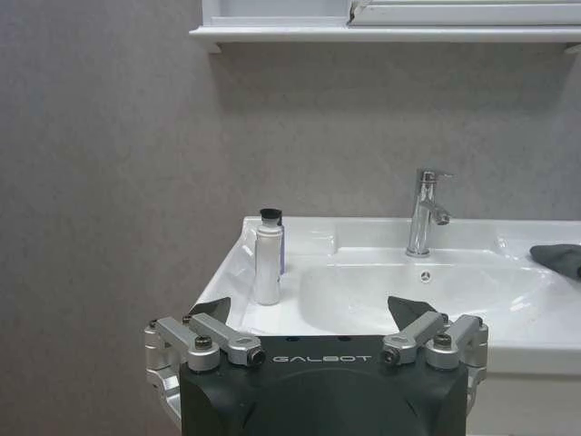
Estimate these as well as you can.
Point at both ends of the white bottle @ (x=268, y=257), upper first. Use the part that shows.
(x=271, y=210) and (x=265, y=304)
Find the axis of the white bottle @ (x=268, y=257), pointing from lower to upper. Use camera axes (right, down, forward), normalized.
[0.07, -0.98, -0.20]
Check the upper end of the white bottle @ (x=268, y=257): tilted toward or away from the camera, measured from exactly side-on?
toward
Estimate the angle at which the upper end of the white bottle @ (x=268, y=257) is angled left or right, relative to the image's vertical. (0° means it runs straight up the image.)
right by 4°
